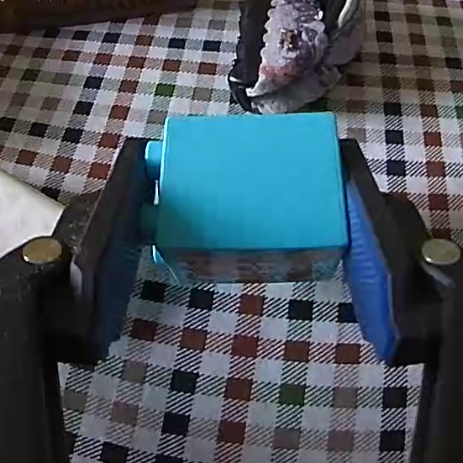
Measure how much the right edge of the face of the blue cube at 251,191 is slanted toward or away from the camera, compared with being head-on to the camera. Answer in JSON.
{"direction": "toward", "degrees": 2}

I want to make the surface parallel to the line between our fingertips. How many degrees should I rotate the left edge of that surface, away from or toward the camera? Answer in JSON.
{"turn": "toward", "degrees": 4}

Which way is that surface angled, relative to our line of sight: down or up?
Up.

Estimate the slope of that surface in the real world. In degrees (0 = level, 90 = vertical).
5°.

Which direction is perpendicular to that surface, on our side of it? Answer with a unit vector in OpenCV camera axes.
(-0.07, -0.33, -0.94)

